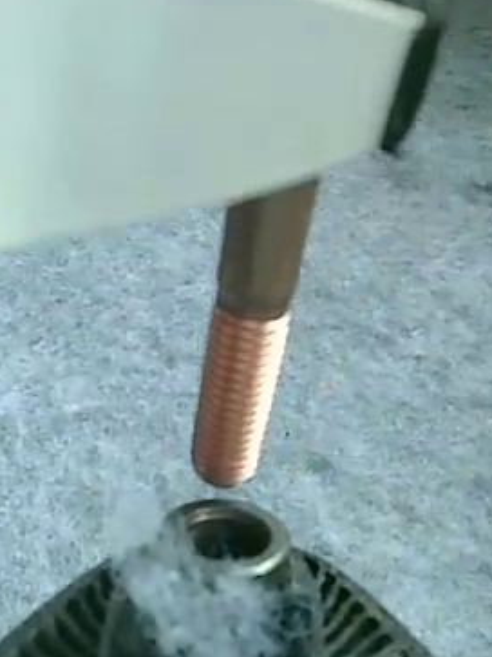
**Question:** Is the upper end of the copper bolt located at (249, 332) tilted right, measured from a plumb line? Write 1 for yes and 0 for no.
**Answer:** 1

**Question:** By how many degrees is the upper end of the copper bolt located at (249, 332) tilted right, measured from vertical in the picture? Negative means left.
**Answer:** 11

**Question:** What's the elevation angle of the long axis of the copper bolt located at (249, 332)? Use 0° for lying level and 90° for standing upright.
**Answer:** 74°.

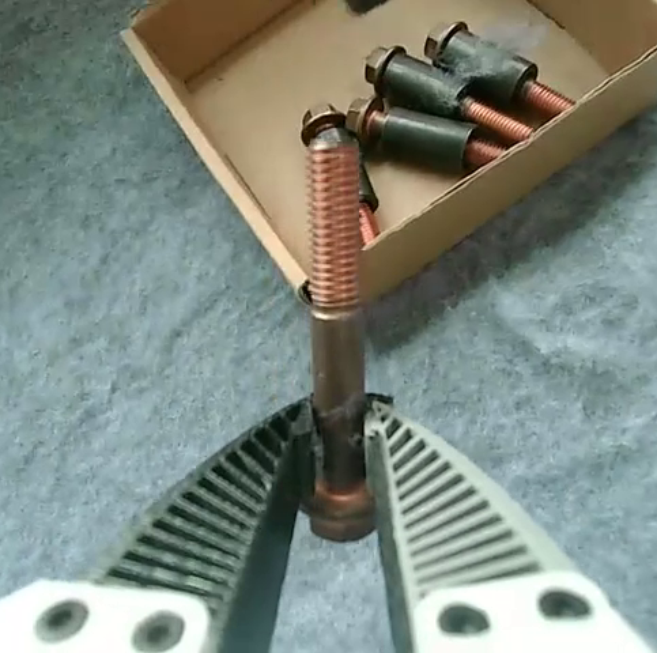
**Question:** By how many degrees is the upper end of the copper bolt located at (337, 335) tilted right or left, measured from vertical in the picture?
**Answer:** 2° left.

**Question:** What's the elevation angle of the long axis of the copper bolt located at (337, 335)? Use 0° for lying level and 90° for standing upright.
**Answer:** 37°.

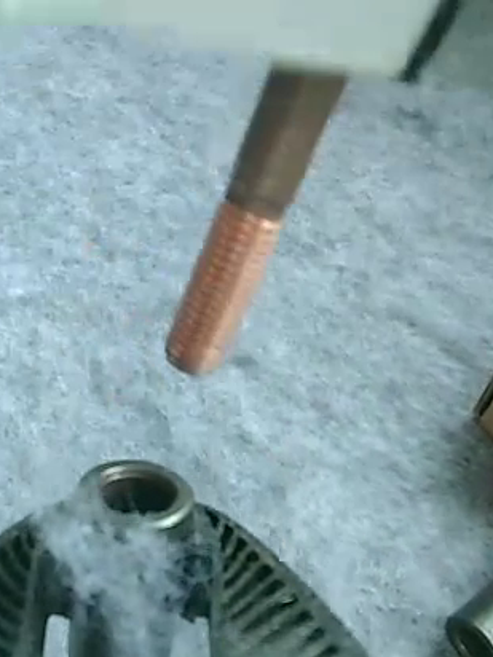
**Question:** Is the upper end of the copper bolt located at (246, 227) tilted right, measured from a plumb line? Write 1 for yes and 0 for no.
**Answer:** 1

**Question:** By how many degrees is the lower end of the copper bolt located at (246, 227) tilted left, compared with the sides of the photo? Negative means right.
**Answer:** 22

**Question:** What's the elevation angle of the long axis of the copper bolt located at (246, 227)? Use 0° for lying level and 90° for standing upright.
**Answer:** 63°.

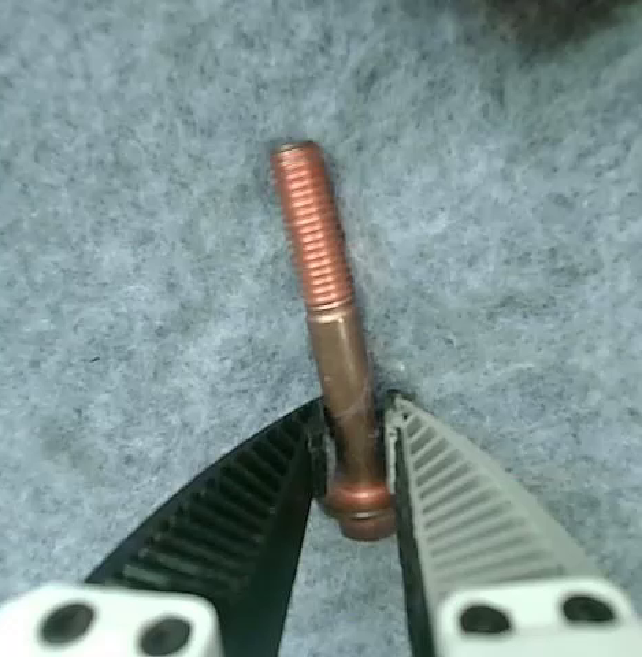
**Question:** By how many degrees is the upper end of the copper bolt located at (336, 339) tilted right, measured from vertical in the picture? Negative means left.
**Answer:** -11

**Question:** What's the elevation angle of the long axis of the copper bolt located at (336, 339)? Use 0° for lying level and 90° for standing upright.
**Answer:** 3°.

